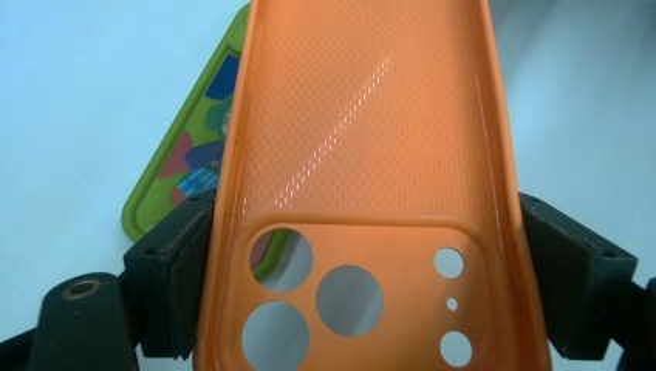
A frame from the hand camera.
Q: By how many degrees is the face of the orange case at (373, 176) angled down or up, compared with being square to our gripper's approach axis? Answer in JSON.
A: {"direction": "up", "degrees": 39}
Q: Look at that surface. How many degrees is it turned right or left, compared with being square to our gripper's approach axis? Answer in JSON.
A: {"direction": "left", "degrees": 1}
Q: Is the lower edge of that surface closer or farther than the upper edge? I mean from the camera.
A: Closer.
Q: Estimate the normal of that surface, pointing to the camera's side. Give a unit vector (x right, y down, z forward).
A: x=-0.01, y=-0.36, z=-0.93
